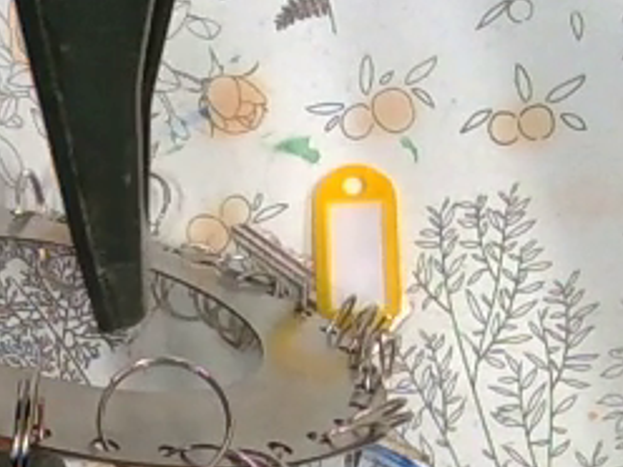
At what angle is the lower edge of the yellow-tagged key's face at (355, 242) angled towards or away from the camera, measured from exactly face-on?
towards by 10°
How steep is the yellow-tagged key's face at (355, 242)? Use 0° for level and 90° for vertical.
0°
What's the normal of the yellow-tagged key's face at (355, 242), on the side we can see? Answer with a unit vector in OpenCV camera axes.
x=-0.02, y=-0.18, z=-0.98
